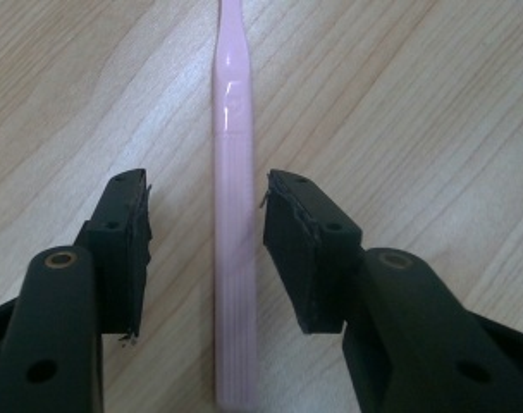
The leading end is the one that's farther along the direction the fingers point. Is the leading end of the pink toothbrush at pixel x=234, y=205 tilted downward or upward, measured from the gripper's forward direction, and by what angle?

up by 71°

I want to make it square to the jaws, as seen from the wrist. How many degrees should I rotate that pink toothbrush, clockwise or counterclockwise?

0°

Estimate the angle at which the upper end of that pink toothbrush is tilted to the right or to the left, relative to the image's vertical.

0°

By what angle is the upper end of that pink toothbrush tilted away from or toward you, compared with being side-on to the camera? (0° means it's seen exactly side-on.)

away by 3°

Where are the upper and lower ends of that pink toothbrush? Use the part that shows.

x=232, y=0 and x=235, y=410

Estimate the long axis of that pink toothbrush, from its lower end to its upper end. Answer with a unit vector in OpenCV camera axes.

(-0.01, -1.00, 0.03)

